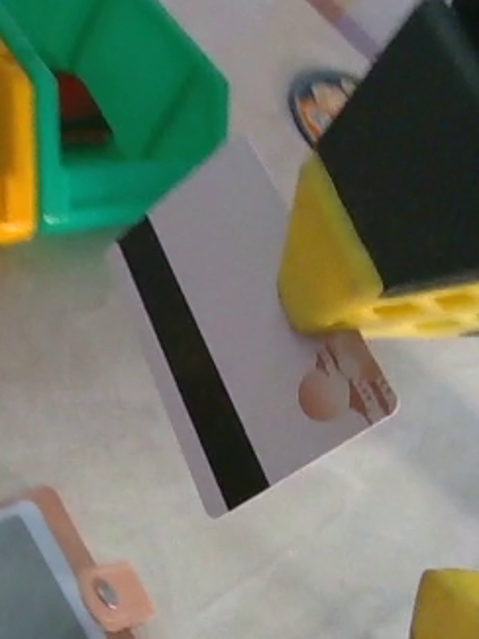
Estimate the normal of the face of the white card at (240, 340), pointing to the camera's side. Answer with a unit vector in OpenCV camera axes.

(-0.54, -0.22, -0.81)

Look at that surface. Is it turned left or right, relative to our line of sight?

Left.

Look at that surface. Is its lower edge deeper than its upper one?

No.

